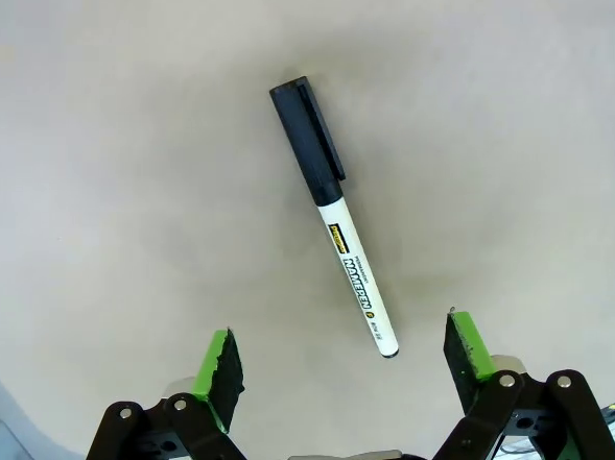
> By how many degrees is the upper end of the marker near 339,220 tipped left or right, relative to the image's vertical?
left by 21°
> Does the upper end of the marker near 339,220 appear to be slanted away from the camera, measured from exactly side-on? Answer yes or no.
no
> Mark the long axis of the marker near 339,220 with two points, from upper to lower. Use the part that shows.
285,83 and 390,357
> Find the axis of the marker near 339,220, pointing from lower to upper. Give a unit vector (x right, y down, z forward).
(-0.36, -0.86, -0.35)
